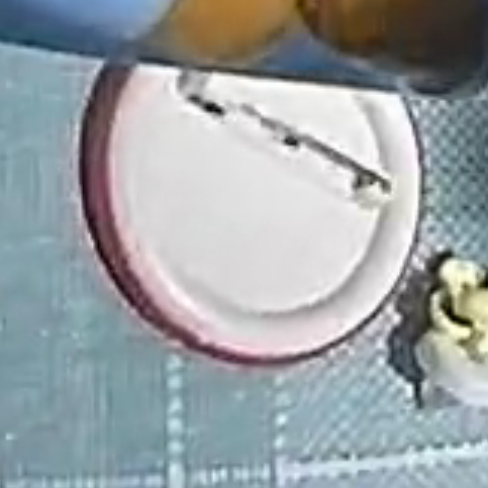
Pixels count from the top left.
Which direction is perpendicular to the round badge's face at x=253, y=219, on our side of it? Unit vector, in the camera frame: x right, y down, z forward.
[0.57, -0.08, -0.82]

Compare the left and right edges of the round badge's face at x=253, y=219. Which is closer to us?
left

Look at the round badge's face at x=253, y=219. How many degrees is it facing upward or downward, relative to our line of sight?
6° up

